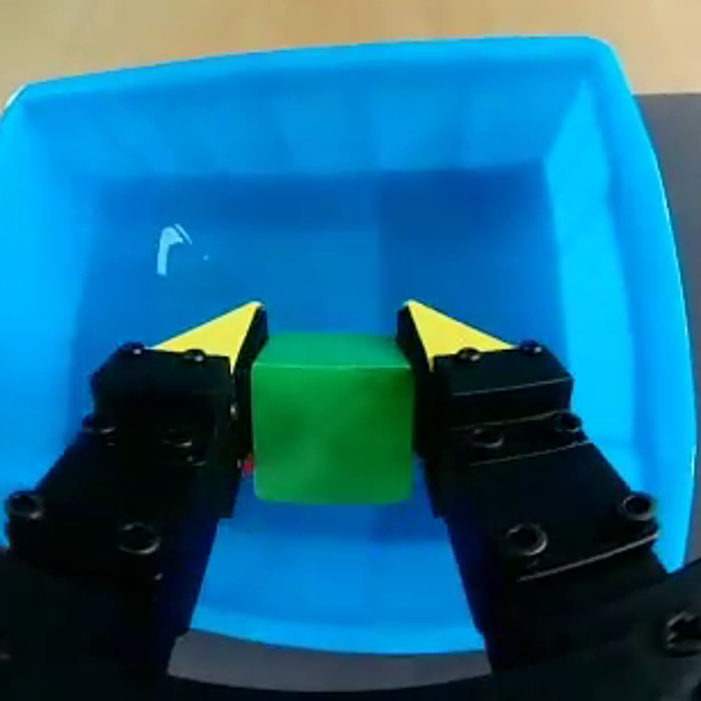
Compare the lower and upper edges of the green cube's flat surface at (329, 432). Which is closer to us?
the upper edge
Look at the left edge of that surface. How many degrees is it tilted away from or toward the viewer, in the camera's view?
3° away from the viewer
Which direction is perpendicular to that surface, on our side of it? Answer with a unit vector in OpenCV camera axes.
[-0.02, 0.08, -1.00]
